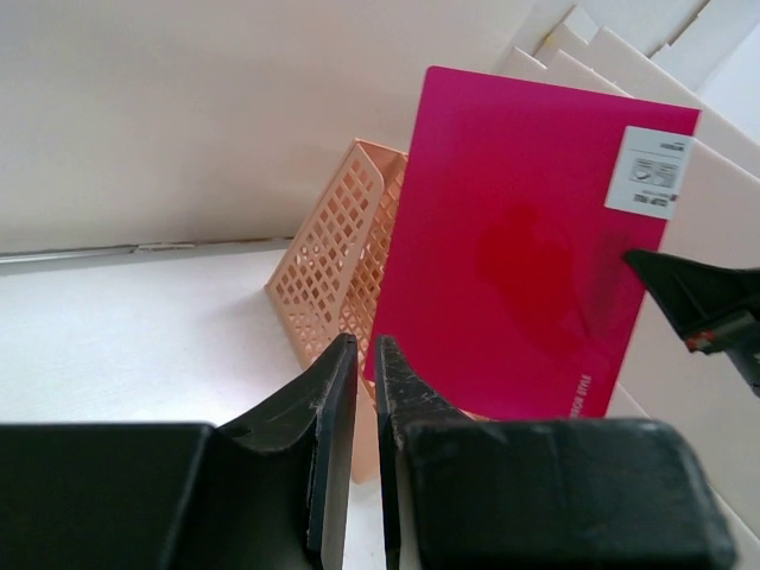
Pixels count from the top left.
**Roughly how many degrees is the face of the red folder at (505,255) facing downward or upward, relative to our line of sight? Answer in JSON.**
{"direction": "down", "degrees": 3}

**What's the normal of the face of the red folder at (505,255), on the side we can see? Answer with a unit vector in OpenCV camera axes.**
x=-0.24, y=0.12, z=-0.96

